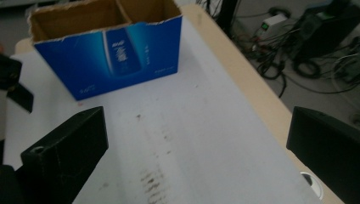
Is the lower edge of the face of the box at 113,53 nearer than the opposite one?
No
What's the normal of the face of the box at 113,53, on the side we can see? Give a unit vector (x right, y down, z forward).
(0.37, 0.80, -0.47)
